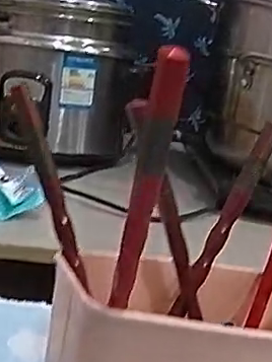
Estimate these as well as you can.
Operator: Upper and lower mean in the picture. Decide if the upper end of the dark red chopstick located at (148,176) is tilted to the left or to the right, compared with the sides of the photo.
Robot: right
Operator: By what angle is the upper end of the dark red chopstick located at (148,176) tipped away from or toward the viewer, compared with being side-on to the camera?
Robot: toward by 33 degrees
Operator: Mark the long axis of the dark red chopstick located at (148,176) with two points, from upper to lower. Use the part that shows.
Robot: (176,46) and (116,308)
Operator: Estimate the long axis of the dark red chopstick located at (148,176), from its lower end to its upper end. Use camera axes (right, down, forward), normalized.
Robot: (0.19, -0.83, -0.53)
